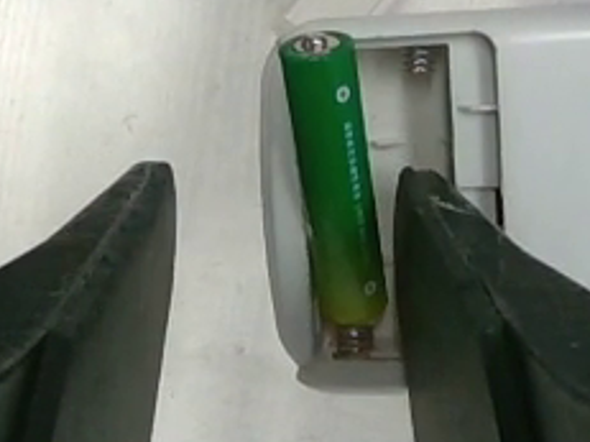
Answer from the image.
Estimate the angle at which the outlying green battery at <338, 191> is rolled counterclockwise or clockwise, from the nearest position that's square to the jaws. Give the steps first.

Ends: upper <319, 32>; lower <357, 354>
Axis, lower to upper (right, down, forward): (-0.12, -0.92, -0.37)
Fingers: (0.00, -0.85, 0.52)
Result: Counterclockwise by 9°

